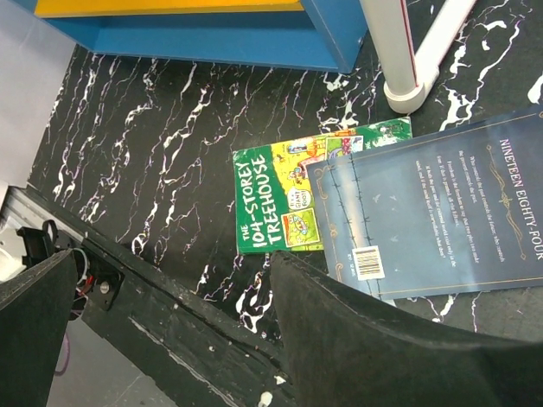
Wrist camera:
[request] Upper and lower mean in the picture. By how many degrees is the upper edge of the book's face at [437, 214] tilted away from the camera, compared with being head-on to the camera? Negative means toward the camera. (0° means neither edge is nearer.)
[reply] 4
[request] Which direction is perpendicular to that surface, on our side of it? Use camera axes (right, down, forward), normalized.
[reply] [-0.27, -0.09, -0.96]
